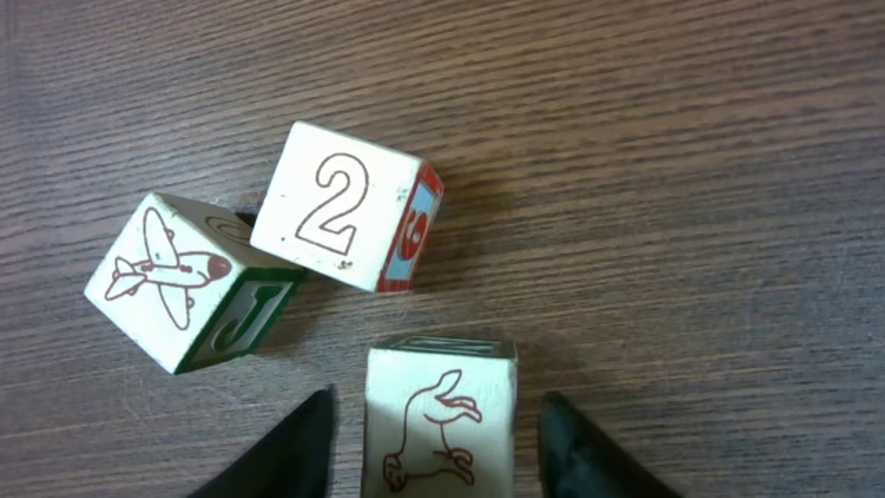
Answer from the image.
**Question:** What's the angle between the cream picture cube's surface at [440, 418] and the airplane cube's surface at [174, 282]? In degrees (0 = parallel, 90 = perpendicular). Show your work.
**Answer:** Normal (right, down, forward): x=-0.12, y=-0.07, z=-0.99
Other normal: x=-0.16, y=-0.07, z=-0.98
Result: 2°

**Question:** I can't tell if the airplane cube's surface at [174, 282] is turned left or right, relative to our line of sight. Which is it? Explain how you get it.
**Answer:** Normal (right, down, forward): x=-0.16, y=-0.07, z=-0.98
Result: Left

